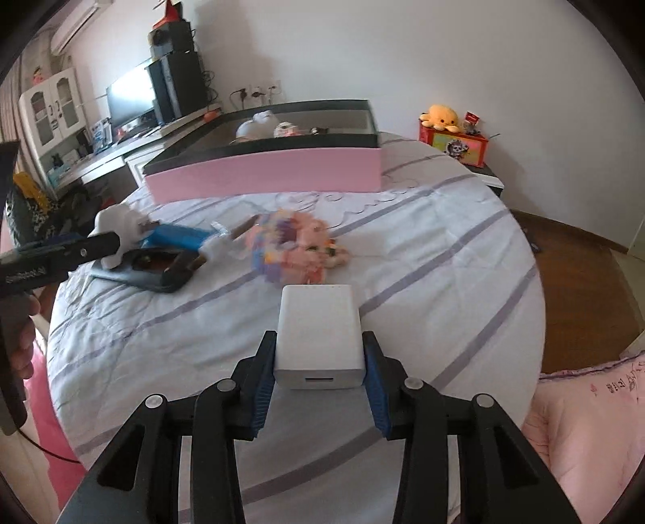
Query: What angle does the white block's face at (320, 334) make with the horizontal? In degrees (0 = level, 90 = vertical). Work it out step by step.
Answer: Normal (right, down, forward): [-0.01, -0.77, -0.64]
Up: [-0.08, -0.71, -0.70]
Result: 6°.
